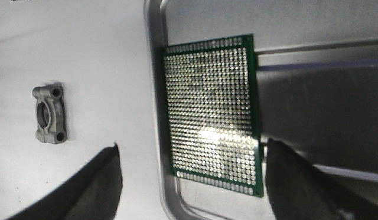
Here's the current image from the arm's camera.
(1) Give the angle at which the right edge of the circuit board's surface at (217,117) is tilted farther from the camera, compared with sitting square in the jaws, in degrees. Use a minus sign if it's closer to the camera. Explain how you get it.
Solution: Normal (right, down, forward): [-0.63, 0.17, -0.75]
Line between the fingertips: [1.00, -0.02, -0.01]
Result: -39
